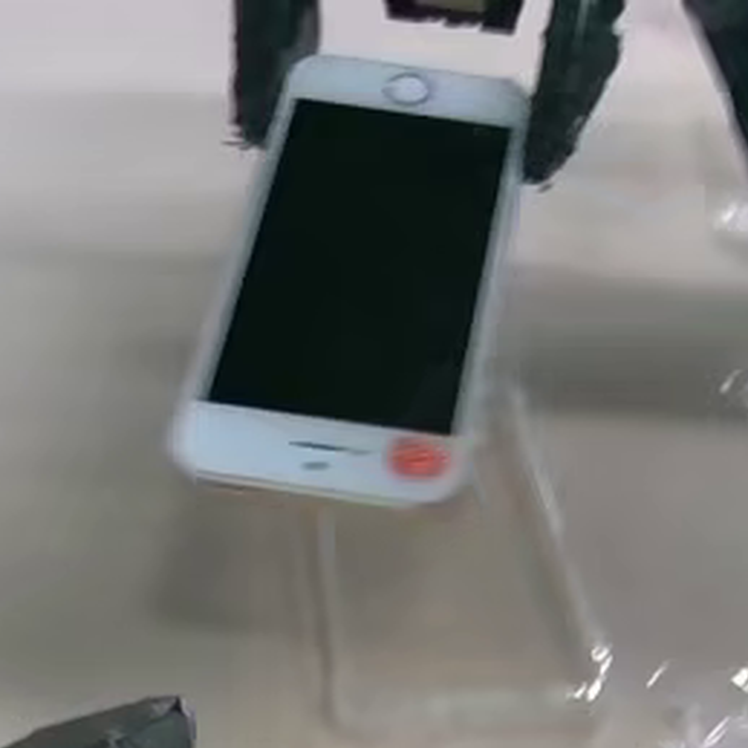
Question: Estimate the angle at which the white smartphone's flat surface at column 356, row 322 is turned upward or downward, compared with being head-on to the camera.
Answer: 44° upward

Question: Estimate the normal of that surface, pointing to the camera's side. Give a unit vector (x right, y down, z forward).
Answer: (-0.04, -0.67, -0.74)

